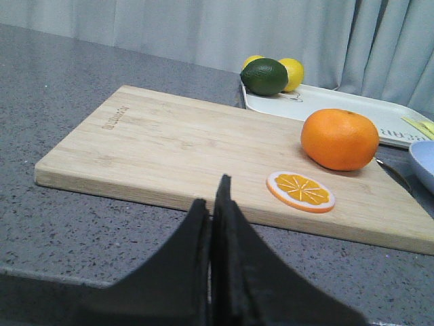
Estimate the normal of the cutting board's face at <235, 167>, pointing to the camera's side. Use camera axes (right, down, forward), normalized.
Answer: (0.20, -0.87, -0.46)
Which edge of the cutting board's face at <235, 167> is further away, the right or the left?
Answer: the right edge
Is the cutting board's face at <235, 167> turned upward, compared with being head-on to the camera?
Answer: yes
